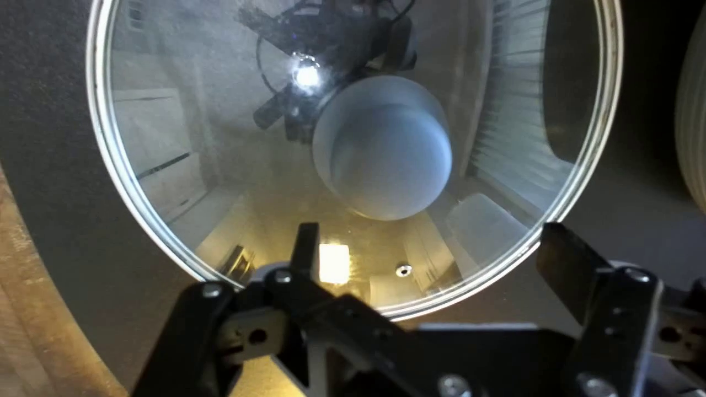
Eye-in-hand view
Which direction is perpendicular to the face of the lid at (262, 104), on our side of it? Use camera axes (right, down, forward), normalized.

[0.09, 0.43, -0.90]

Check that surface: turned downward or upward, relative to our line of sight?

Downward.

